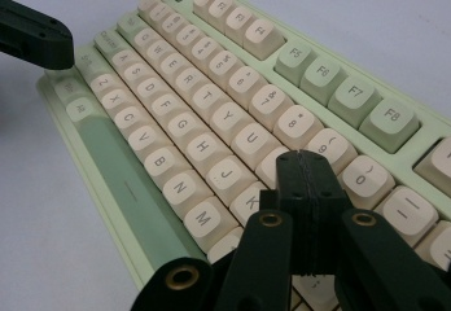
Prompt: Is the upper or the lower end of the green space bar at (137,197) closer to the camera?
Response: Lower.

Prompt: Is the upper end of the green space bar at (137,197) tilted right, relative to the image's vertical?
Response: No.

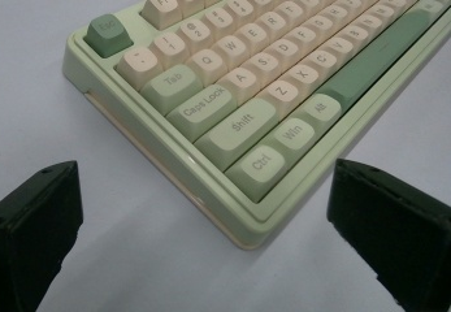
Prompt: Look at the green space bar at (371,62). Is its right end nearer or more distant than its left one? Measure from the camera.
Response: More distant.

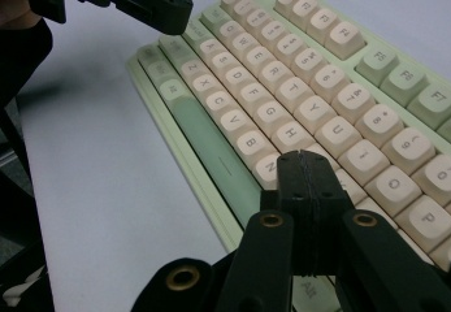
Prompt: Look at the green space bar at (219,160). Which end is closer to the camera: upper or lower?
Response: Lower.

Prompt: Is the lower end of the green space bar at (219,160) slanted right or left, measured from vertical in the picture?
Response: Right.

